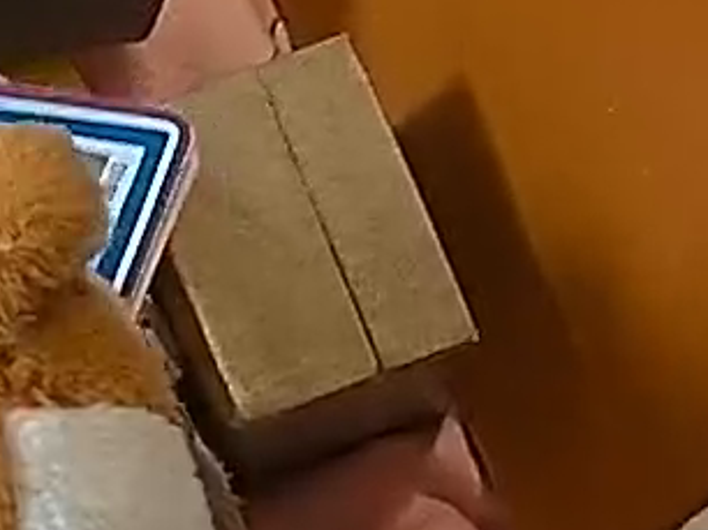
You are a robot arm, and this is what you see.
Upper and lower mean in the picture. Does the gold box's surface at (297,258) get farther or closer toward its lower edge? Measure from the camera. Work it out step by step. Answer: Normal (right, down, forward): (0.08, -0.26, -0.96)
Result: Closer
